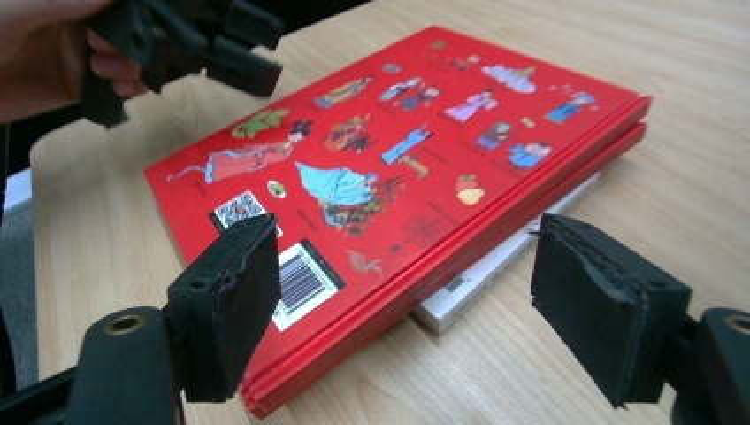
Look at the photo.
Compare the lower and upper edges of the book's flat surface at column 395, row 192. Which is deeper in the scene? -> Upper.
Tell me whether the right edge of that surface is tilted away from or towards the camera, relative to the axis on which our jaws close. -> Towards.
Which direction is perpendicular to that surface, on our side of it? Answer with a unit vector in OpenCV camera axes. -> (-0.14, -0.65, -0.74)
